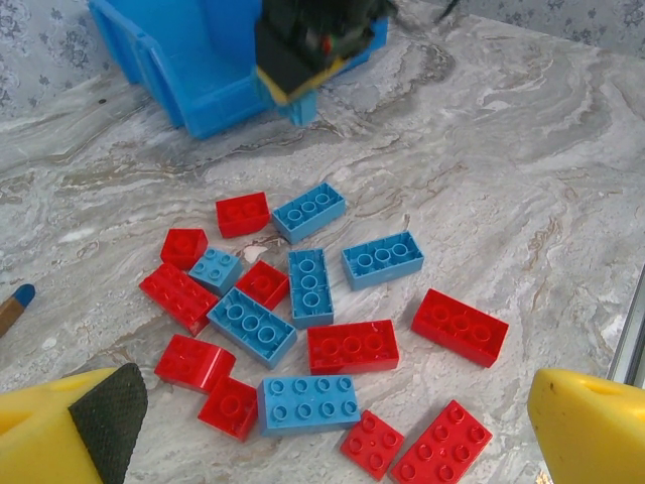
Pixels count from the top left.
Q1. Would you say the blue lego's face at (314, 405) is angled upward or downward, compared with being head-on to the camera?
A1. Upward.

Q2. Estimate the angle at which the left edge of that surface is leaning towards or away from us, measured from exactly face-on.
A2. 21° towards us.

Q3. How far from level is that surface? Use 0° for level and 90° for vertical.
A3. 23°.

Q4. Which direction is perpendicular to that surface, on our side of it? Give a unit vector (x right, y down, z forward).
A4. x=0.35, y=-0.63, z=-0.69

